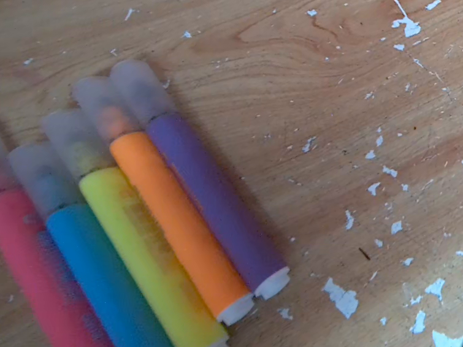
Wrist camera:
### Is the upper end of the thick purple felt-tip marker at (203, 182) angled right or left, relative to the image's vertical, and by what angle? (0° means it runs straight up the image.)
Left by 34°

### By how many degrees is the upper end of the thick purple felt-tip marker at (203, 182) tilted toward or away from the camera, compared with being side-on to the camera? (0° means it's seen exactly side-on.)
Away from the camera by 24°

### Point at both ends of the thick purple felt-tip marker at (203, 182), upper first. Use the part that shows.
(121, 62) and (278, 292)

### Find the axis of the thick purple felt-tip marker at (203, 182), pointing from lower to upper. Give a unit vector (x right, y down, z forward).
(-0.51, -0.78, 0.37)

